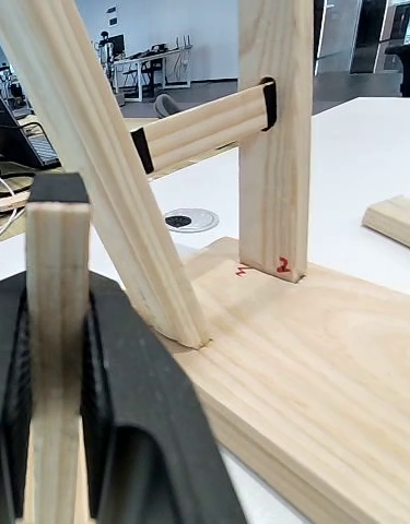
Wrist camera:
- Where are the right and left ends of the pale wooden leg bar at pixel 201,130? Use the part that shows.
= 278,101 and 137,154
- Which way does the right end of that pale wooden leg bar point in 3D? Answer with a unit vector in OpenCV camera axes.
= x=0.67, y=-0.39, z=0.63
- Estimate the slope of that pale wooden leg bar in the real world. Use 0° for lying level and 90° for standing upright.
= 1 degree
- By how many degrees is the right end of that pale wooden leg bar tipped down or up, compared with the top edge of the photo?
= Up by 20 degrees
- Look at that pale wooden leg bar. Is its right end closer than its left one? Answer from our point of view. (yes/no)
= No
